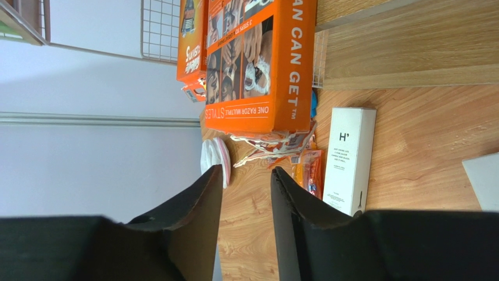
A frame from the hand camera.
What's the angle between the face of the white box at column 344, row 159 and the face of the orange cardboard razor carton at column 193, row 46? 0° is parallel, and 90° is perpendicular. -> 3 deg.
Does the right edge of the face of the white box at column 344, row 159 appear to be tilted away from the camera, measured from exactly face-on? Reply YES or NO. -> NO
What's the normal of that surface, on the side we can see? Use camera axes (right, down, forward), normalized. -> x=-0.85, y=-0.01, z=-0.52
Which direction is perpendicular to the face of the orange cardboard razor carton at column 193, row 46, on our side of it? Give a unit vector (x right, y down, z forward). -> x=-0.87, y=-0.05, z=-0.50
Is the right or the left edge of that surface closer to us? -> Right.
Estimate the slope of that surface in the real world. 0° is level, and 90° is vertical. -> 6 deg.
